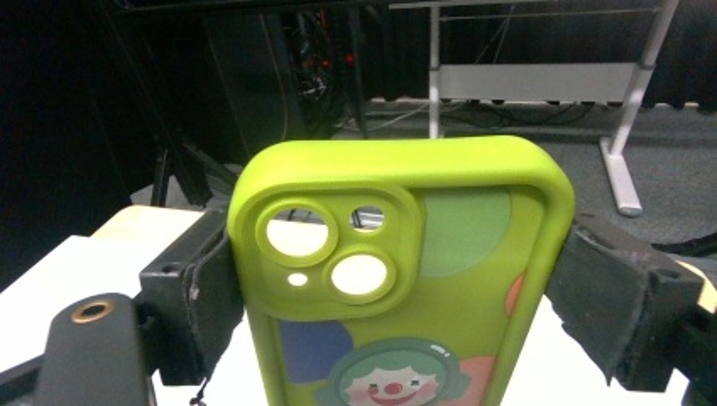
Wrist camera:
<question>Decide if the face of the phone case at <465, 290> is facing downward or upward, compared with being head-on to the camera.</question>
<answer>down</answer>
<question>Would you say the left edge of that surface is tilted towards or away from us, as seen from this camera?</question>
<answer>towards</answer>
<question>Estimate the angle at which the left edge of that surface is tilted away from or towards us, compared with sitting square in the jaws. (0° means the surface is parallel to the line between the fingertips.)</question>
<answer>towards by 4 deg</answer>
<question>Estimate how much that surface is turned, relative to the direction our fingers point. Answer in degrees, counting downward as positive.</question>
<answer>9</answer>
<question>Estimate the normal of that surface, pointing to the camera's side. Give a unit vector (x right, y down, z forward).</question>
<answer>x=0.07, y=0.46, z=-0.89</answer>
